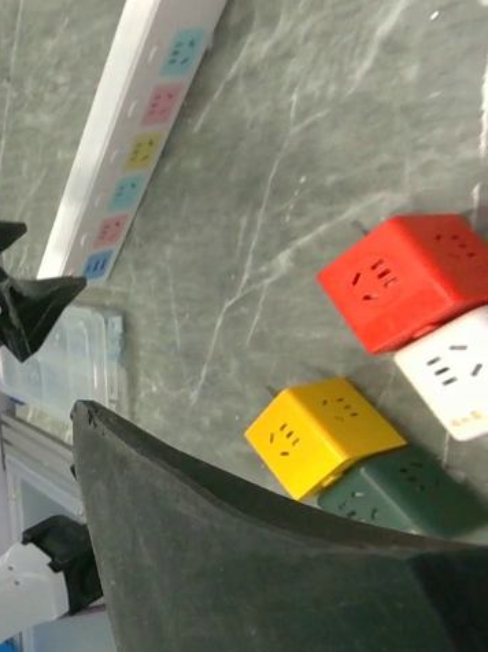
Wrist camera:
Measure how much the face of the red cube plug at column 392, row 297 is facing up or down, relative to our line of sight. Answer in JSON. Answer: {"direction": "down", "degrees": 6}
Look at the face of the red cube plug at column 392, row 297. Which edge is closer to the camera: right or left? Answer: Right.
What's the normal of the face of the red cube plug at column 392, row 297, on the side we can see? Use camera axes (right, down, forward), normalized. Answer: [-0.67, 0.11, -0.74]
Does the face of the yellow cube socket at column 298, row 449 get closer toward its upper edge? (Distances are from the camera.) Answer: Yes.
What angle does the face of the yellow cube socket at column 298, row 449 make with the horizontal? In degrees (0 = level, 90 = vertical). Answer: 9°.
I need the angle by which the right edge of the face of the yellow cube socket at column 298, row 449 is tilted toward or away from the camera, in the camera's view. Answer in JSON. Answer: {"direction": "toward", "degrees": 41}
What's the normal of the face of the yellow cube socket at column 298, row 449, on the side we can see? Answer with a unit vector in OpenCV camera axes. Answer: [-0.69, 0.10, -0.72]
